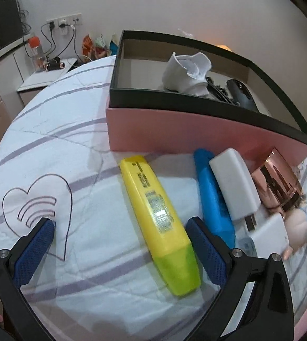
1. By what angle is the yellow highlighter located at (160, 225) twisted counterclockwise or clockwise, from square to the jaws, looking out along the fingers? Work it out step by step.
Ends: upper (128, 157); lower (188, 292)
Axis, lower to upper (right, down, forward): [-0.43, -0.80, 0.42]
Fingers: [-0.21, -0.25, 0.94]
Result: 27° counterclockwise
